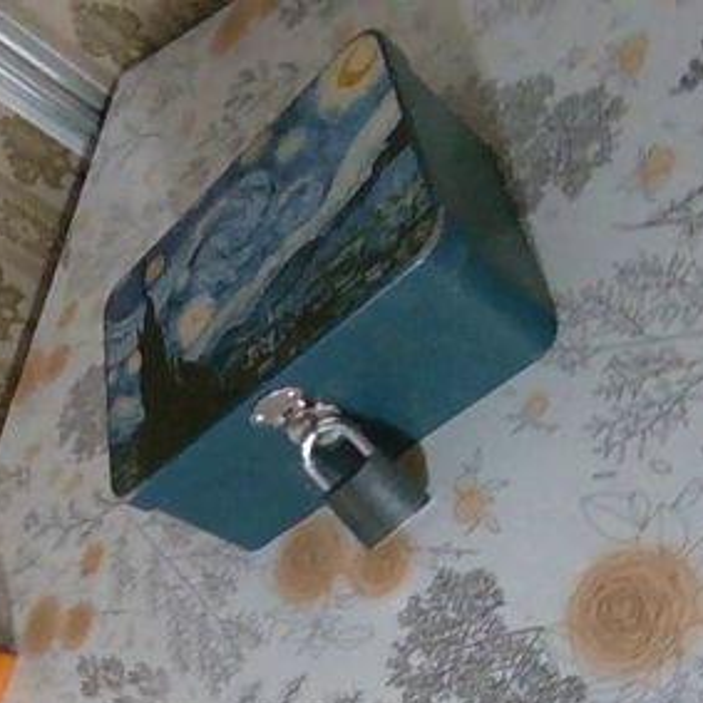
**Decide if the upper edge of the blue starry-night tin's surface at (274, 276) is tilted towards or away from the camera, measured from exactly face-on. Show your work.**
Normal (right, down, forward): (-0.66, -0.44, -0.61)
Result: Away

